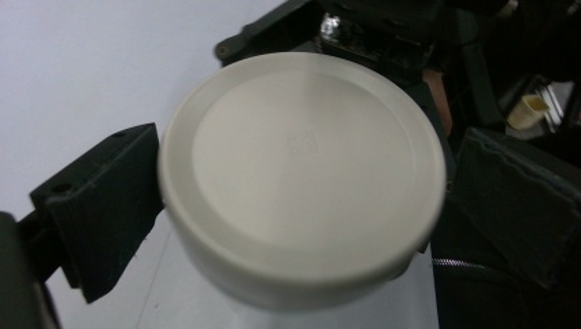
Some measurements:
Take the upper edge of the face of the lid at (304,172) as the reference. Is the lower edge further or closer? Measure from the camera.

closer

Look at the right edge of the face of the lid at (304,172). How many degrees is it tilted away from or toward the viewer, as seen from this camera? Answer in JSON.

{"direction": "away", "degrees": 6}

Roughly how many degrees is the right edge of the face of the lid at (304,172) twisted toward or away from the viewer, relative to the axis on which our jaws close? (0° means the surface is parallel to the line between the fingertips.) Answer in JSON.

{"direction": "away", "degrees": 3}

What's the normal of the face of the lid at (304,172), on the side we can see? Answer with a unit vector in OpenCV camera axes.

x=0.04, y=-0.52, z=-0.85

